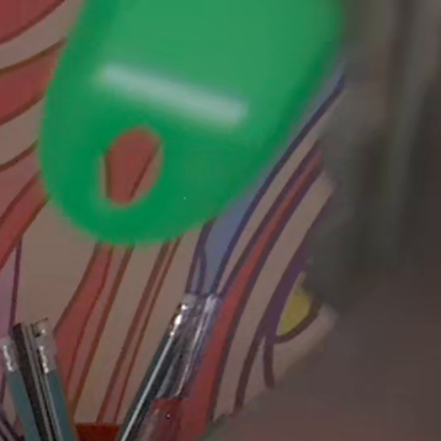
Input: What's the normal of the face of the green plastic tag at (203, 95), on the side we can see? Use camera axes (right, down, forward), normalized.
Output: x=-0.49, y=0.17, z=-0.85
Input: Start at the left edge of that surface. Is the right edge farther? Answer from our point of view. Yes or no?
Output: No.
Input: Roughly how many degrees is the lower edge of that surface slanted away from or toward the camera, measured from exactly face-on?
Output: 8 deg away.
